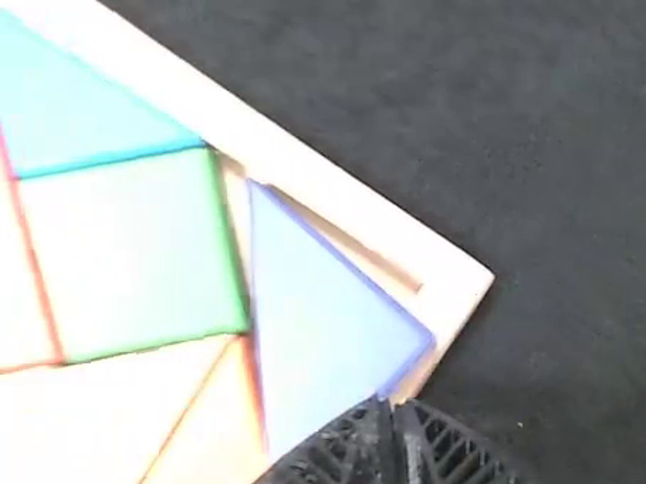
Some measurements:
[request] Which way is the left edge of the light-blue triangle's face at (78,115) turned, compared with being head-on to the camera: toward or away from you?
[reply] Away.
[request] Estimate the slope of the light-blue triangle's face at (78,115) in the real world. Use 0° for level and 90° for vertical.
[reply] 1 degree.
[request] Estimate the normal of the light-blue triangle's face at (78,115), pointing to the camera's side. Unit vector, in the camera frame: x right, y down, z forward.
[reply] x=-0.08, y=0.01, z=-1.00
